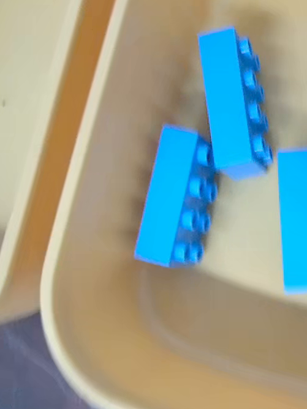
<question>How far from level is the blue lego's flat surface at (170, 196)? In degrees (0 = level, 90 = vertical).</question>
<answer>2 degrees</answer>
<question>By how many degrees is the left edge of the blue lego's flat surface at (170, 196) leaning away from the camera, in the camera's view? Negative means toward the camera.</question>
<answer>23</answer>
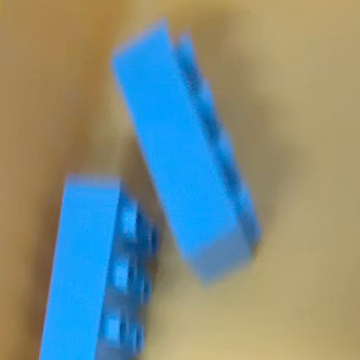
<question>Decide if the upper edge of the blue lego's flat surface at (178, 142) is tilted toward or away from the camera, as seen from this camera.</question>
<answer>Away</answer>
